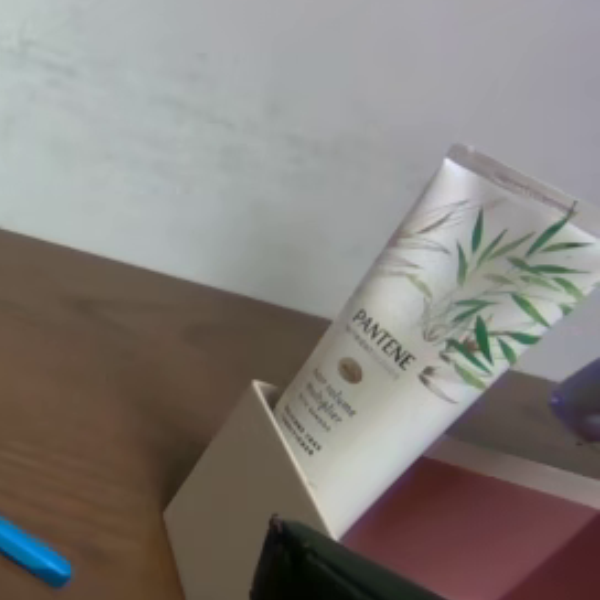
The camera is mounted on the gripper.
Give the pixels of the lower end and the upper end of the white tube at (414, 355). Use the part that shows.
(295, 508) and (554, 178)
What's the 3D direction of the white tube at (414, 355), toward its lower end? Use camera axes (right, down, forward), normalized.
x=-0.47, y=0.83, z=0.30
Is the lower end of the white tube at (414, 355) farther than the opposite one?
yep
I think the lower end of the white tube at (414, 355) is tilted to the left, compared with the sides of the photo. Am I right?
yep
